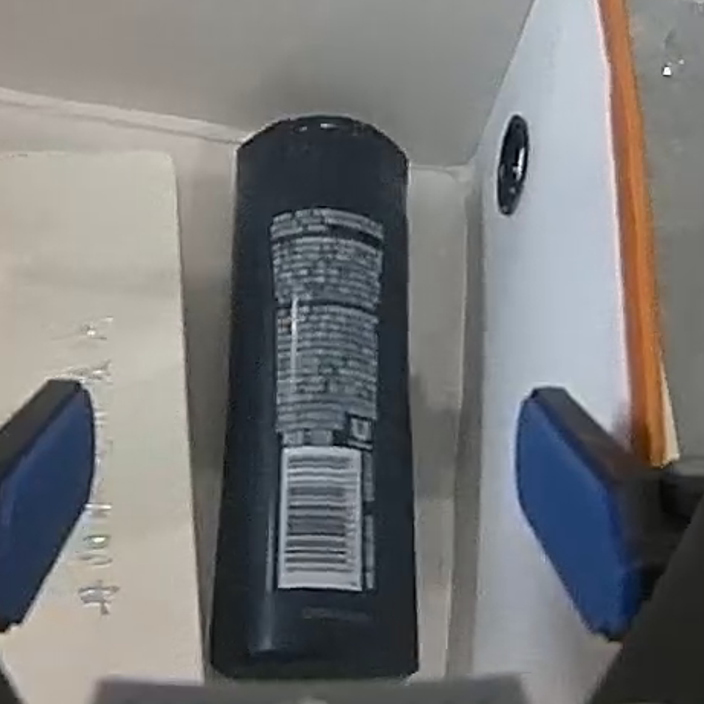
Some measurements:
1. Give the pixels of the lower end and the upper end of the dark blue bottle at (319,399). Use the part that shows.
(320,679) and (318,116)
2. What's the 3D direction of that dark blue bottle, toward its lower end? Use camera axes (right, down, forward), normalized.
[0.02, 0.88, -0.48]
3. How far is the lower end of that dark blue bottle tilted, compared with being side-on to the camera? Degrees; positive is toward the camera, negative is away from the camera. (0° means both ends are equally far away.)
28
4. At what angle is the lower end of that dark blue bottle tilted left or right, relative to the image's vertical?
0°
